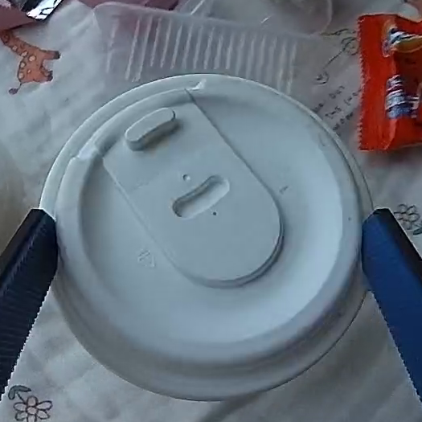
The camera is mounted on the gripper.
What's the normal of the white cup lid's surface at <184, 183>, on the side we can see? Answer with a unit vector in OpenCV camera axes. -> [0.02, -0.27, -0.96]
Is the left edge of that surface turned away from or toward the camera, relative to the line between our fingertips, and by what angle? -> 0°
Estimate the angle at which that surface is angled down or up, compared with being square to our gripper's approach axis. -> 45° up
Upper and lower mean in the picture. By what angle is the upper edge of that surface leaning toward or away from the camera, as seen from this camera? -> 19° away
